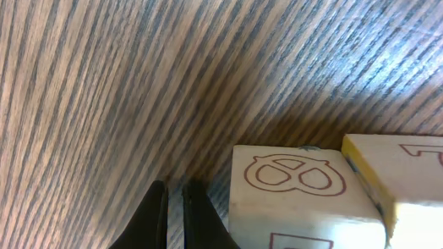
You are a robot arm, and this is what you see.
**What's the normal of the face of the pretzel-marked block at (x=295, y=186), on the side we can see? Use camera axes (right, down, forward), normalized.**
(0.00, -0.88, -0.48)

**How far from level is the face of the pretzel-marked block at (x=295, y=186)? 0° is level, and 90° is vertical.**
87°.

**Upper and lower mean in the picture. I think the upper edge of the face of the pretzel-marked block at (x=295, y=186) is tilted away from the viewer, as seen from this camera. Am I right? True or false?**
True.

